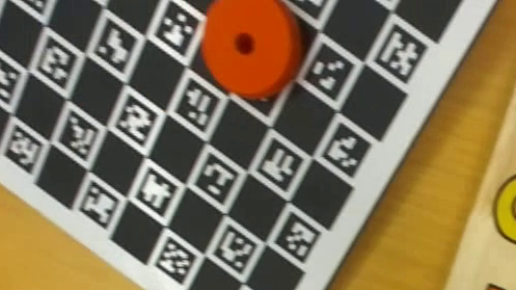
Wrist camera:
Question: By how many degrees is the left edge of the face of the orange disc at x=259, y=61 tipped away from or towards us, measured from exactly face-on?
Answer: 27 degrees away

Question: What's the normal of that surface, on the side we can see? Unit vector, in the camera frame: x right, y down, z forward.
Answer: x=-0.45, y=-0.01, z=-0.89

